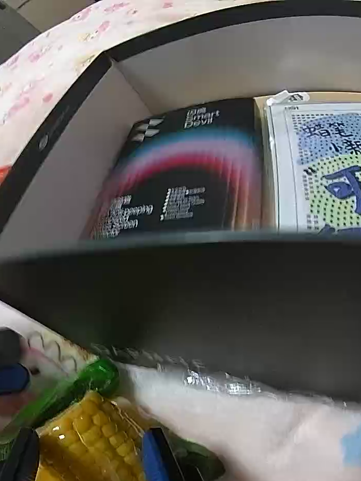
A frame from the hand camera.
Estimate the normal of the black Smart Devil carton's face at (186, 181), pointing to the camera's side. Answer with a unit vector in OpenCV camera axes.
[-0.38, -0.58, -0.72]
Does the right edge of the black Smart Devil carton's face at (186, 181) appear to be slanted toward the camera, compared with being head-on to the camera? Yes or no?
yes
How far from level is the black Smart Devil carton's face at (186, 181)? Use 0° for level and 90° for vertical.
3 deg
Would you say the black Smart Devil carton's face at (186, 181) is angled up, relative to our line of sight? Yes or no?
yes
